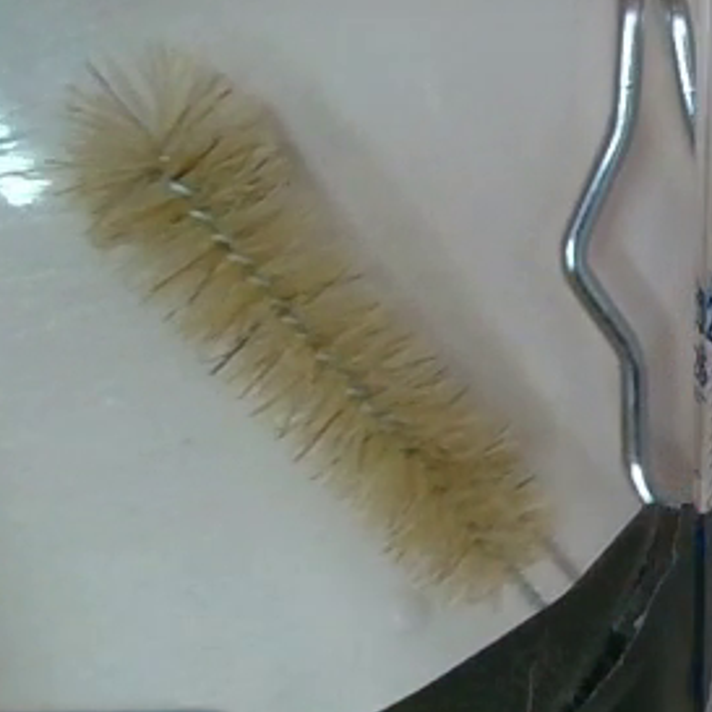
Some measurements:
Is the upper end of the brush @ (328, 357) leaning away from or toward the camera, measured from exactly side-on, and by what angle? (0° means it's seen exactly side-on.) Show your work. Ends: upper (85, 72); lower (540, 604)
Axis, lower to upper (right, down, forward): [-0.61, -0.78, -0.13]
Result: 7° toward
